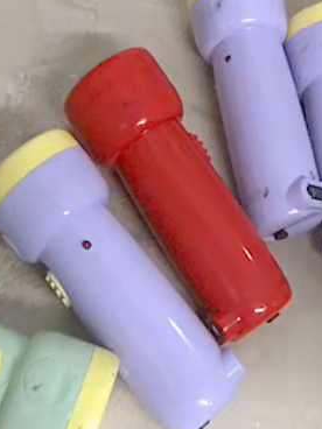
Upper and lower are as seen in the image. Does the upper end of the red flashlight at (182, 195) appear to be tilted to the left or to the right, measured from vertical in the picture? To the left.
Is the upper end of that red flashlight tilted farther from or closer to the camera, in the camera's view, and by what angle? 9° farther from the camera.
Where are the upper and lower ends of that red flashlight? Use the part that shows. (100, 63) and (262, 325)
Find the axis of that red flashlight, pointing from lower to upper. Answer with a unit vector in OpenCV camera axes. [-0.54, -0.83, 0.14]
